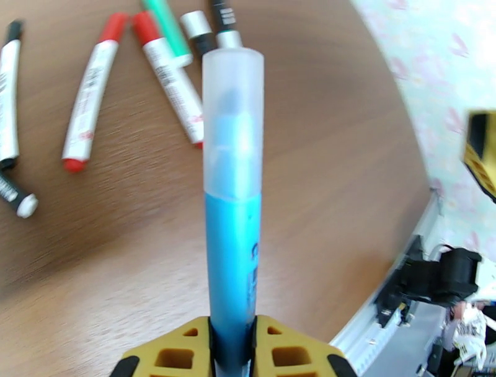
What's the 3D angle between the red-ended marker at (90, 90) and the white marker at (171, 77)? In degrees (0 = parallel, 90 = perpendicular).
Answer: 35°.
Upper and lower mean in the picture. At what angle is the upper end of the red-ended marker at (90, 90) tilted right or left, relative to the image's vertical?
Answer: Right by 16°.
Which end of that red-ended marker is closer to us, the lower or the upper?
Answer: The lower end.
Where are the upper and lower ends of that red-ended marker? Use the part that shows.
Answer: (120, 12) and (73, 172)
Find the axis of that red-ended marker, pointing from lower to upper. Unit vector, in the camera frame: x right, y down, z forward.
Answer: x=0.04, y=-0.99, z=0.16
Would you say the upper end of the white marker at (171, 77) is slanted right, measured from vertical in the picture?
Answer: No.
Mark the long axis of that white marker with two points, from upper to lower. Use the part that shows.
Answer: (137, 14) and (207, 144)
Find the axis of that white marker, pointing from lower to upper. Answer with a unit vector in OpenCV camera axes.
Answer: x=-0.46, y=-0.88, z=-0.15
